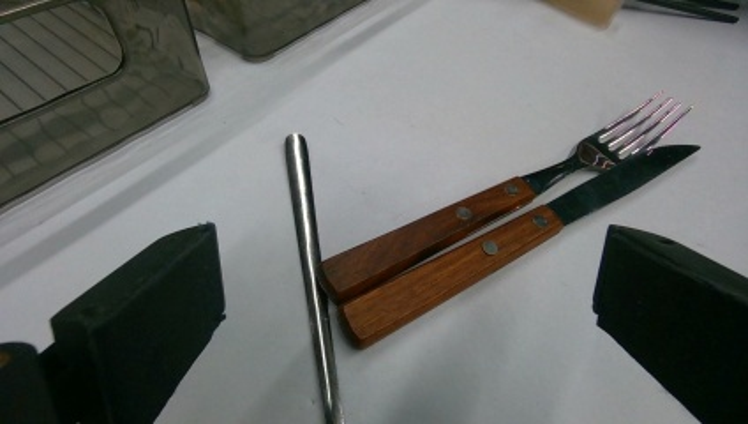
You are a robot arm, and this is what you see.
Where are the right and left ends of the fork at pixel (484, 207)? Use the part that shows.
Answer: (689, 105) and (324, 288)
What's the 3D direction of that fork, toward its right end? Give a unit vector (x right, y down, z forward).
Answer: [0.83, -0.36, 0.42]
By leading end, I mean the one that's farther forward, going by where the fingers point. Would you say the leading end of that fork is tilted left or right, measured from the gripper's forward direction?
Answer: right
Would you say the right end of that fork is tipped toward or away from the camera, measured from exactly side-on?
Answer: away from the camera
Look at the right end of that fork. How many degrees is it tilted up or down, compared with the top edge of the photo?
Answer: up by 27 deg
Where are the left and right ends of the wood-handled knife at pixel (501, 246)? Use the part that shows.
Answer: (347, 332) and (691, 140)
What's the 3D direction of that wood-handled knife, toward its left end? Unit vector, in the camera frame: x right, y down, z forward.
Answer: [-0.85, 0.36, -0.39]
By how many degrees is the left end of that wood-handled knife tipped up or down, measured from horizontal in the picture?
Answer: down by 29 deg
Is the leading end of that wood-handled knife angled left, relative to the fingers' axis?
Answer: no
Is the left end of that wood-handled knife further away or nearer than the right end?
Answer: nearer
